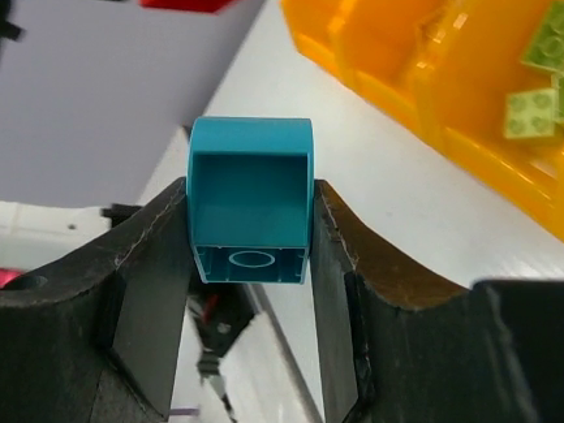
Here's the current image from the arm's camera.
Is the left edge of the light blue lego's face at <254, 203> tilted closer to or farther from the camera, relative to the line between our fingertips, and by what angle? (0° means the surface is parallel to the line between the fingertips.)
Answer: 0°
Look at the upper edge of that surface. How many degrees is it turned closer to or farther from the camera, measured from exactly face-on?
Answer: 3° farther from the camera
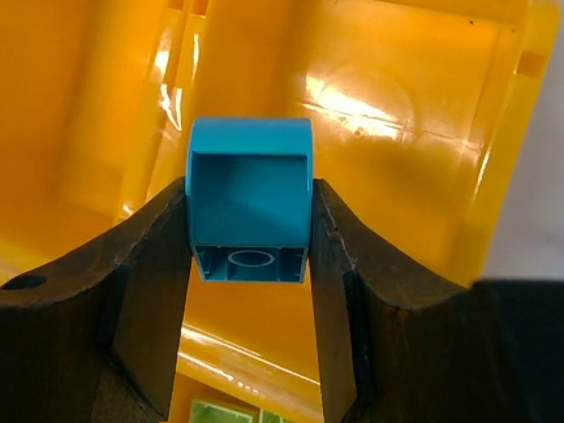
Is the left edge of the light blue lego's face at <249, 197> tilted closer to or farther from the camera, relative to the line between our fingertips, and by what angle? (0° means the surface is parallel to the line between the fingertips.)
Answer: 1° closer to the camera
